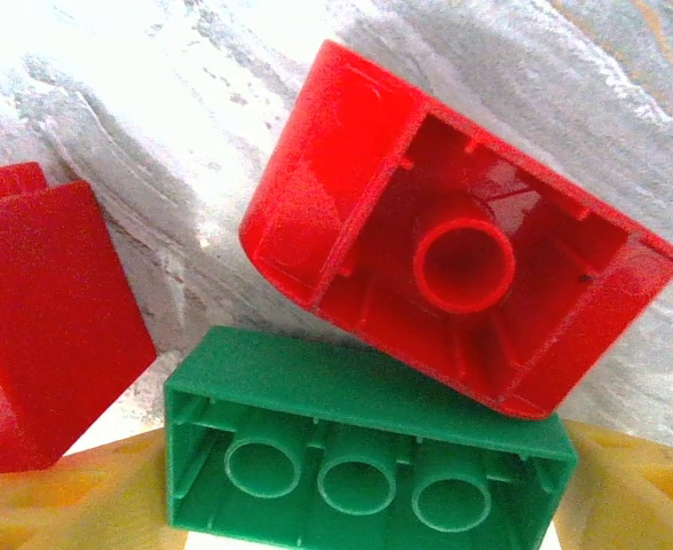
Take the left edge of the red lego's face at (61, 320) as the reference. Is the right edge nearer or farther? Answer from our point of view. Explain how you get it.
Normal (right, down, forward): (0.96, -0.10, -0.25)
Result: Farther
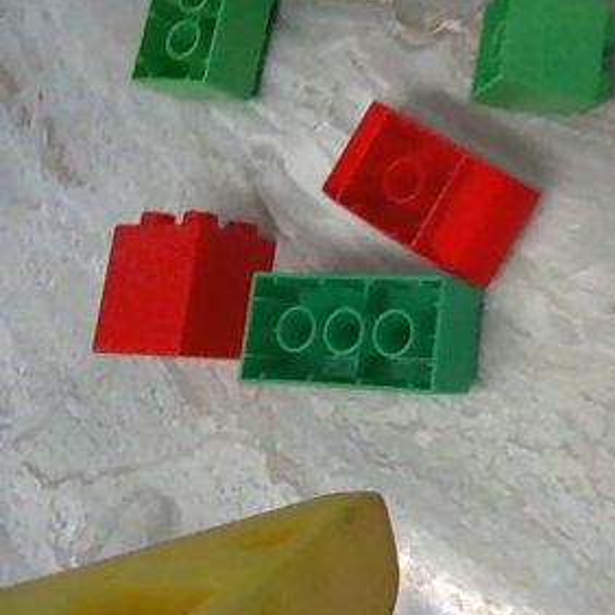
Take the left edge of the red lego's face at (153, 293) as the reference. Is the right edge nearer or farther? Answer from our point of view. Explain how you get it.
Normal (right, down, forward): (-0.61, -0.11, -0.78)
Result: Nearer
